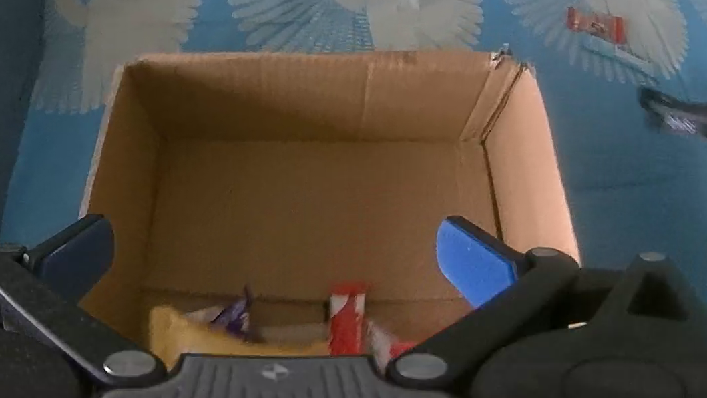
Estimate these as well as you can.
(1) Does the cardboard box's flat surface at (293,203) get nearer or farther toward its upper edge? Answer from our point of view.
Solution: Farther.
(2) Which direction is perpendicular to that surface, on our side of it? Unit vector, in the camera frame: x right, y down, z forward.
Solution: [0.07, -0.38, -0.92]
